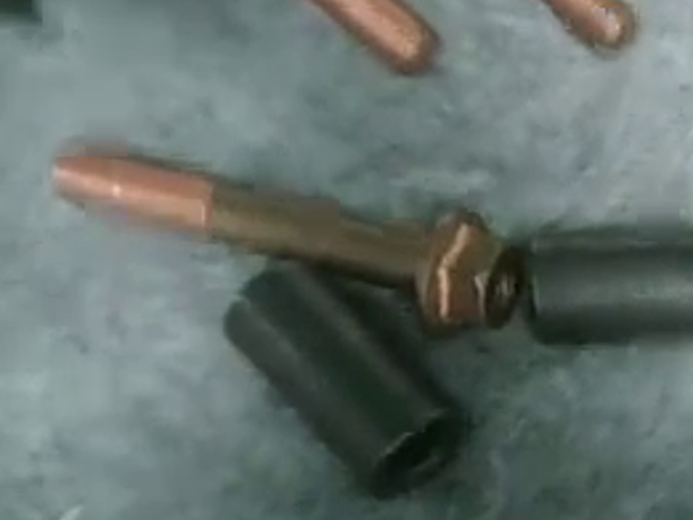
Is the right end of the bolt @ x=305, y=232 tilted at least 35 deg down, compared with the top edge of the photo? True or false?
false
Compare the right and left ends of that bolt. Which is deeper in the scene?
the left end
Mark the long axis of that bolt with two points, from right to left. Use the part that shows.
x=521, y=289 and x=55, y=168
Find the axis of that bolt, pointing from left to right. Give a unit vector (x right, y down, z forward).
[0.83, 0.21, -0.51]
